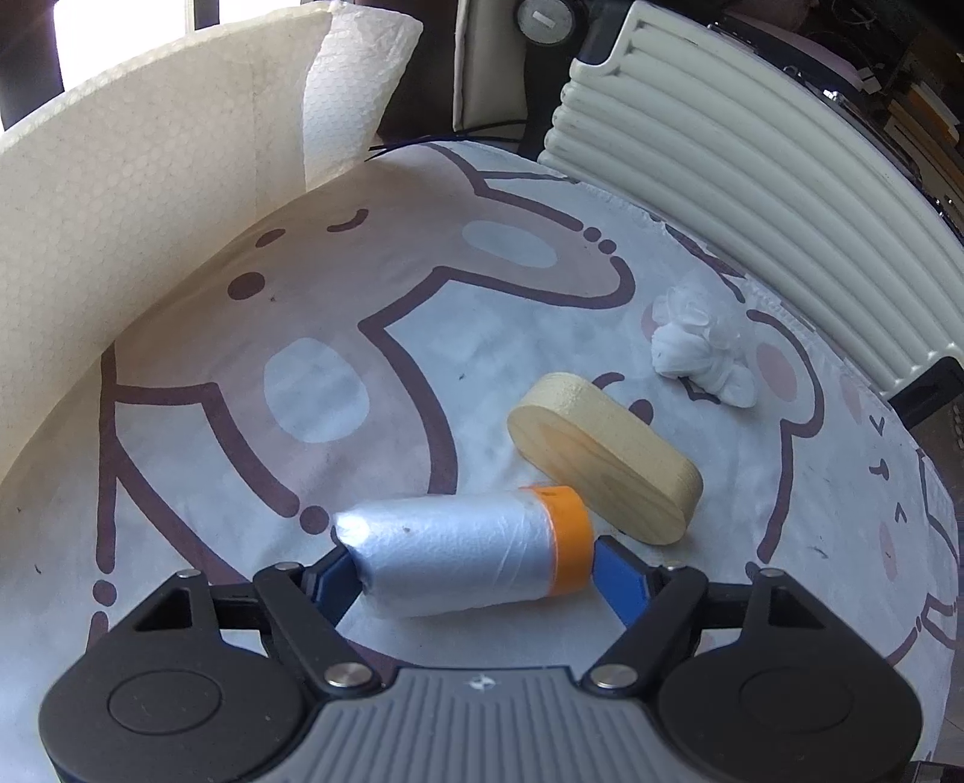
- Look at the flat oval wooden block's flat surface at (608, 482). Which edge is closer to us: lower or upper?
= the upper edge
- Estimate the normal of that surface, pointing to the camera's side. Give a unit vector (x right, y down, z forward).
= x=-0.56, y=0.56, z=-0.61
